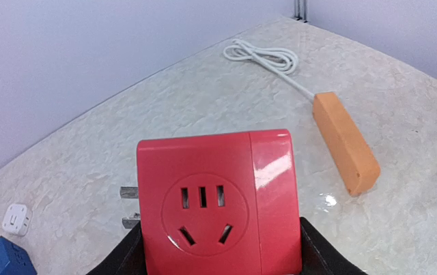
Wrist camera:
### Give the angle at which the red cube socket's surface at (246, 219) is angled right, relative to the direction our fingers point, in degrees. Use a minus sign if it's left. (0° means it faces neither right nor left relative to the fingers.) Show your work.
Normal (right, down, forward): (-0.02, -0.16, -0.99)
Fingers: (0.00, -0.53, 0.85)
Result: -1

